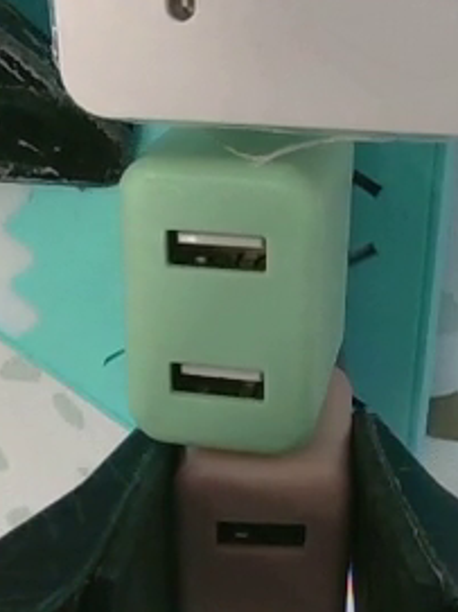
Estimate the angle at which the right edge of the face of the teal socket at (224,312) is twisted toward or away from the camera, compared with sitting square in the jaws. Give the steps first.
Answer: Normal (right, down, forward): (-0.19, 0.40, -0.90)
Line between the fingertips: (1.00, 0.00, -0.05)
Result: toward by 8 degrees
